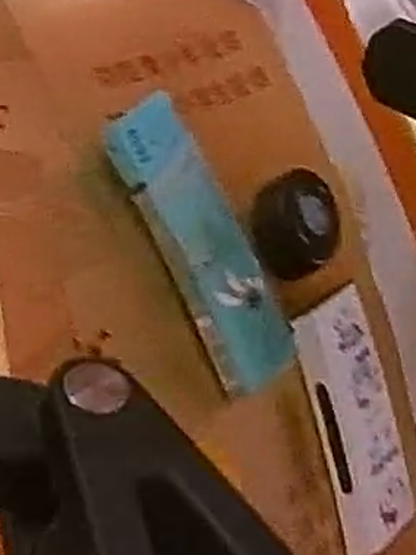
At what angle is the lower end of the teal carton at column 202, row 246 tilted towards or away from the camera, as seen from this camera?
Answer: away by 1°
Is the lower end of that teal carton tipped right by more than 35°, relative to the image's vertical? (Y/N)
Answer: N
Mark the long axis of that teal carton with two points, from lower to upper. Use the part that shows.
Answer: column 263, row 389 and column 131, row 106
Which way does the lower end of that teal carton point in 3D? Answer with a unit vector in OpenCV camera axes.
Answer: [0.47, 0.88, 0.05]
